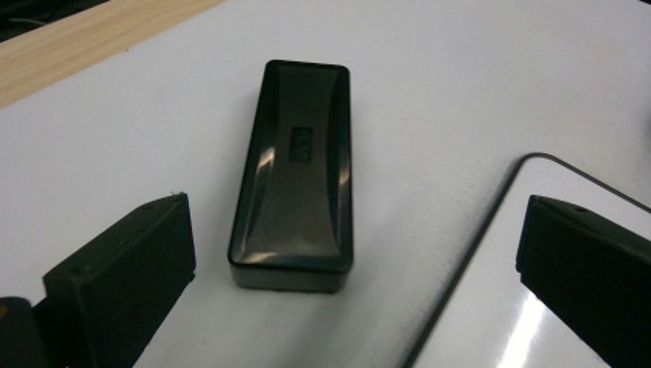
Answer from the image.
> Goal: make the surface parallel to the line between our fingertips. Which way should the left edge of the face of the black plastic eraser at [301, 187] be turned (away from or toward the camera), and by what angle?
Turn it away from the camera by 5 degrees.
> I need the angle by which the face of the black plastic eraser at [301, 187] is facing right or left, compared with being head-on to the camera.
Right by 2 degrees.
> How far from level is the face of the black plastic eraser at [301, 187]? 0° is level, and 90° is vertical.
2 degrees.
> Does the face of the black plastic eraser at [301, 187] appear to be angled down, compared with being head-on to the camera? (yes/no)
No.
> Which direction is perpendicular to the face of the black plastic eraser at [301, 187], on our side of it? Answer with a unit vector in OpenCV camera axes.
(0.09, -0.52, -0.85)
